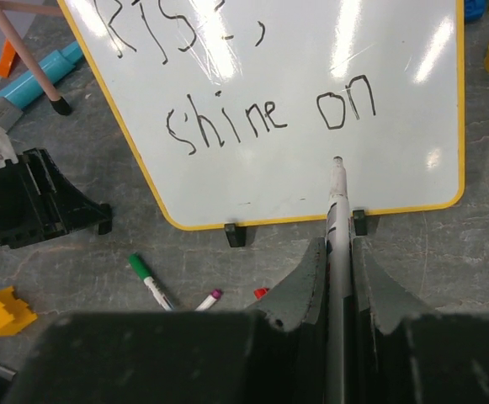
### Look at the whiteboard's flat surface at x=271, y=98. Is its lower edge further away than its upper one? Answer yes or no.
Yes.

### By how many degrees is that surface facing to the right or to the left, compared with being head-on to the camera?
17° left.

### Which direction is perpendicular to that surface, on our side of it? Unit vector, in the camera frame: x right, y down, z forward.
x=-0.33, y=0.52, z=-0.79

